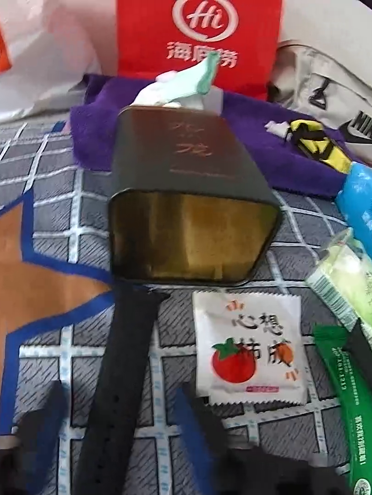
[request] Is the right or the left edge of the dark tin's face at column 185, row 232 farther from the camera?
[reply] the right edge
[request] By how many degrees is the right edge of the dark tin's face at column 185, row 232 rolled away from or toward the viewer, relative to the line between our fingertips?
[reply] 2 deg toward the viewer
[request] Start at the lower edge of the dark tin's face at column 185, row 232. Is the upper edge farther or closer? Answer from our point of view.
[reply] closer
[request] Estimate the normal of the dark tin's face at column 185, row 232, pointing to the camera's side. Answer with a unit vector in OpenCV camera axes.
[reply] (0.10, 0.73, -0.68)
